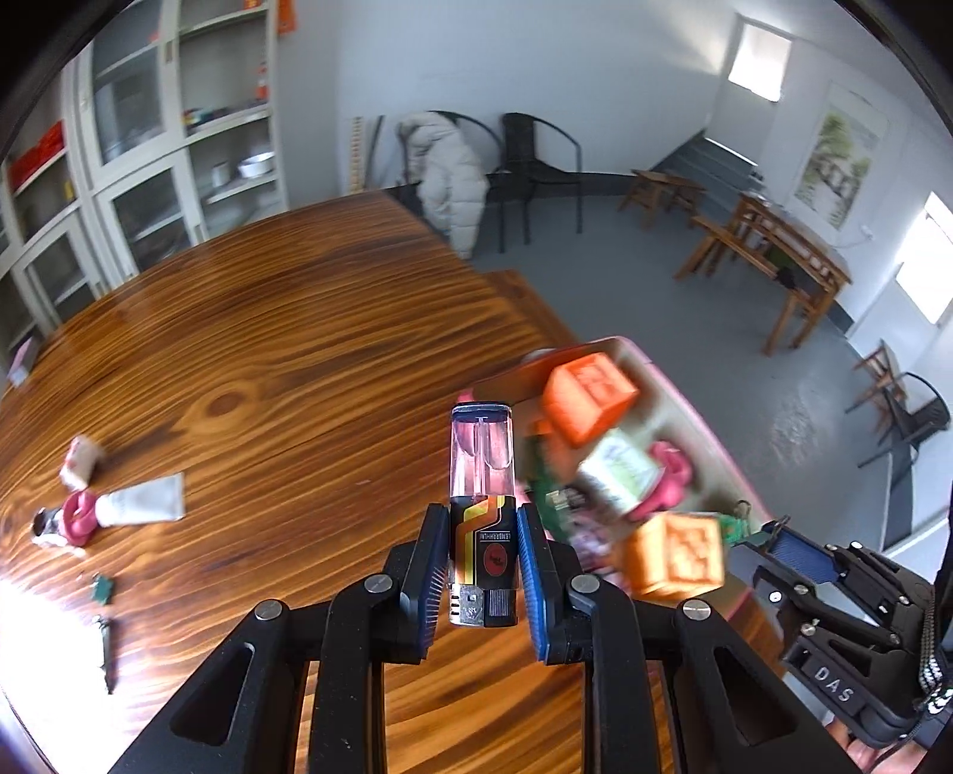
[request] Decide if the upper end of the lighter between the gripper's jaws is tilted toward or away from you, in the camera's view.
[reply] Away
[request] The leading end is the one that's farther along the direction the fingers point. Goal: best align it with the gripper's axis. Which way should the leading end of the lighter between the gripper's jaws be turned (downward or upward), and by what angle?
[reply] Turn it down by 45°
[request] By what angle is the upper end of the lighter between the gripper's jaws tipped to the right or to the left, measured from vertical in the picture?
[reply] Left by 1°
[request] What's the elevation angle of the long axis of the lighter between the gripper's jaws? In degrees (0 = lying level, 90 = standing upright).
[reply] 6°
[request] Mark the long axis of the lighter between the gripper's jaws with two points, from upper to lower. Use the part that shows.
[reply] column 481, row 402 and column 485, row 627
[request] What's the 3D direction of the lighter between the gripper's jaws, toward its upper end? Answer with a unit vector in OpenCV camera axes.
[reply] (-0.01, -0.83, 0.56)
